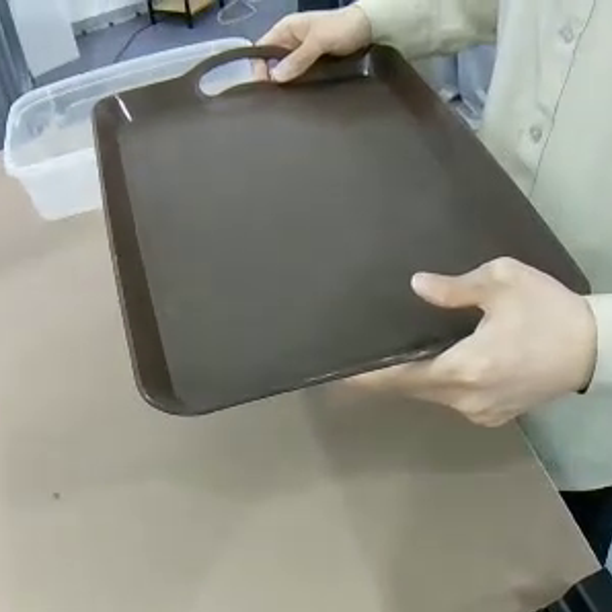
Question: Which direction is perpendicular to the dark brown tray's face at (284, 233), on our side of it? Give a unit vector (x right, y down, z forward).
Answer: x=-0.04, y=-0.69, z=-0.72

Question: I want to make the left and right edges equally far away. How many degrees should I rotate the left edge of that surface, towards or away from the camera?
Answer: Turn it 5 degrees towards the camera

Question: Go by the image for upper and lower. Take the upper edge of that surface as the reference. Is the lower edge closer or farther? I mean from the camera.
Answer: Closer

